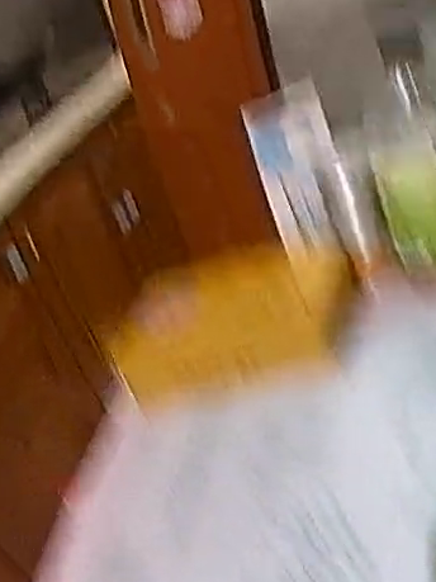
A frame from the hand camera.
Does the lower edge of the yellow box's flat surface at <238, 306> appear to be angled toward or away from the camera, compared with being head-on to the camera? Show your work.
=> Normal (right, down, forward): [-0.40, -0.80, -0.45]
Result: toward the camera
